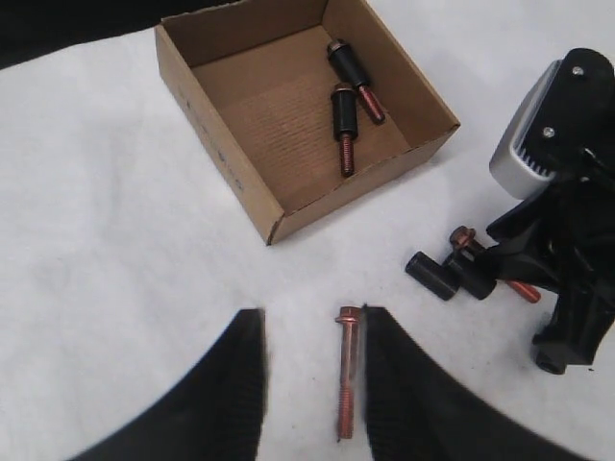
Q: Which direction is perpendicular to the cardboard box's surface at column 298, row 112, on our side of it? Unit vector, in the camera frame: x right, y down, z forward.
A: [0.23, -0.34, -0.91]
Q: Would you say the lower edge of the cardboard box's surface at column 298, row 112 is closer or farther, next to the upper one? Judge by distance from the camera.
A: Closer.
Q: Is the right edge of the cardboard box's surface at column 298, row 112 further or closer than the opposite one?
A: Further.
